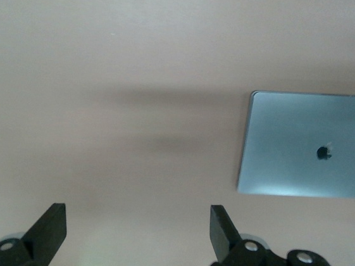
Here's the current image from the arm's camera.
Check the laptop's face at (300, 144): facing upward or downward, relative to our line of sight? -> Downward
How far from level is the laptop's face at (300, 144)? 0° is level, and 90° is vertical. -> 0°
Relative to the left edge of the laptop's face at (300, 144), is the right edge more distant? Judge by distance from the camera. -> Yep
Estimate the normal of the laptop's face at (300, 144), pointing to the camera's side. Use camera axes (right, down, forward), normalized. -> [0.08, 0.35, -0.93]
